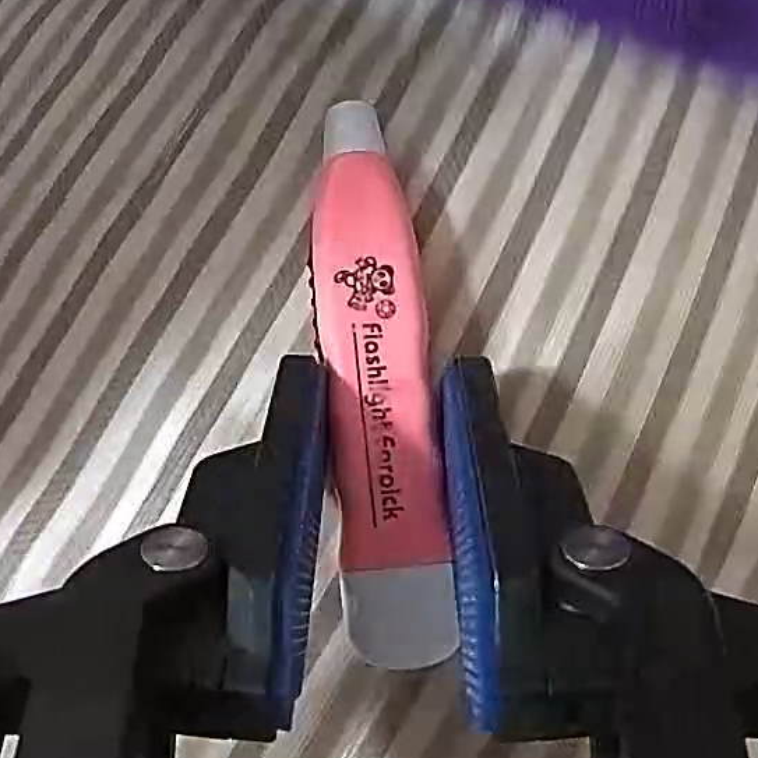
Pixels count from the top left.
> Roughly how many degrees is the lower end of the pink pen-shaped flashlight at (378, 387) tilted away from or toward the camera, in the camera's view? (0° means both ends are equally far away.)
17 deg toward
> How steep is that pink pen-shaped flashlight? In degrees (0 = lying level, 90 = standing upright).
2 deg
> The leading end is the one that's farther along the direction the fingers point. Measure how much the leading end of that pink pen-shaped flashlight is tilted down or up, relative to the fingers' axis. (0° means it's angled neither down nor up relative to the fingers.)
45 deg up
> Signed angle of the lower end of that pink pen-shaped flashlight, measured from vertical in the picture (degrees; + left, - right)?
-6
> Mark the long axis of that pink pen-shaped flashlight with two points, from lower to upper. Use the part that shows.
(409, 670) and (350, 101)
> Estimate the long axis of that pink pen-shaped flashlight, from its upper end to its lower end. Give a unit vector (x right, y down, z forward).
[0.10, 0.96, -0.27]
